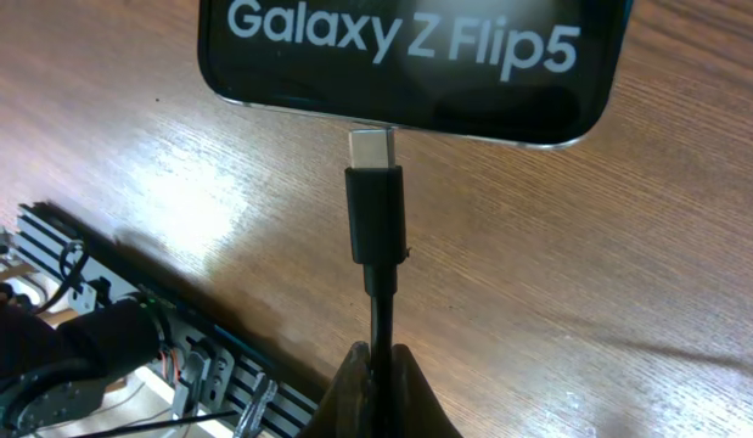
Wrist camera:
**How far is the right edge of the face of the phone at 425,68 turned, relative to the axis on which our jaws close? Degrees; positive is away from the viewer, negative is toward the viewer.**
-11

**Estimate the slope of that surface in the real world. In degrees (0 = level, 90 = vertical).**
9°

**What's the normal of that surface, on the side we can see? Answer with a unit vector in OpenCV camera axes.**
(-0.22, 0.16, -0.96)

